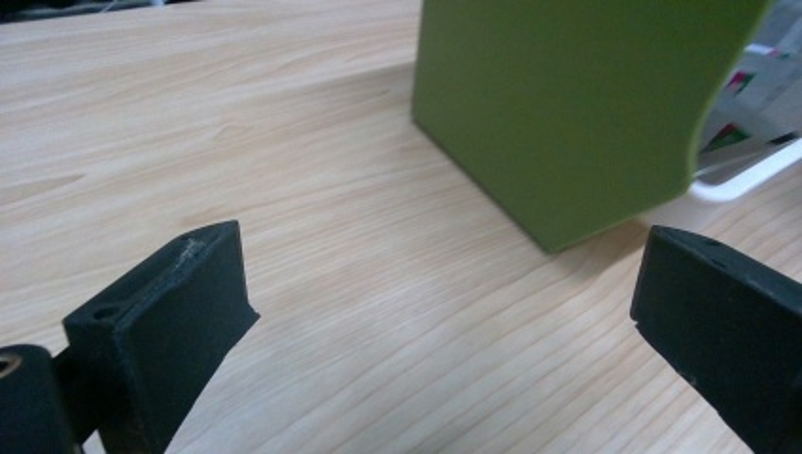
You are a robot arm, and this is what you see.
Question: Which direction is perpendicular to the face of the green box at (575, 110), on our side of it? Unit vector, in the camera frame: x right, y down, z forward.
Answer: [-0.85, 0.34, -0.40]

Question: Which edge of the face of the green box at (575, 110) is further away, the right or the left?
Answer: Left

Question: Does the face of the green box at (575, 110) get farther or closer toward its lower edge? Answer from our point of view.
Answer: Farther

